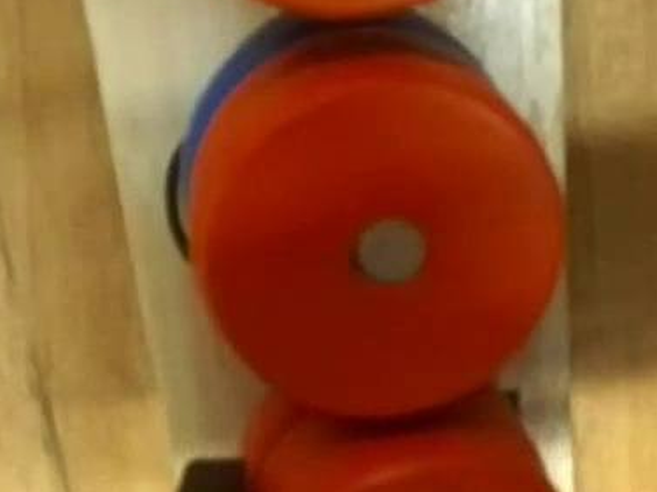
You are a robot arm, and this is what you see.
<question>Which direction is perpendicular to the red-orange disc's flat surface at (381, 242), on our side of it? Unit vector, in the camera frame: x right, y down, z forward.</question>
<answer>(0.12, 0.33, -0.93)</answer>
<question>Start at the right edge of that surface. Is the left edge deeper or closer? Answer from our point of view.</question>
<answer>Closer</answer>
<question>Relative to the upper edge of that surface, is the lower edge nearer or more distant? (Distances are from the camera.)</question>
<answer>More distant</answer>
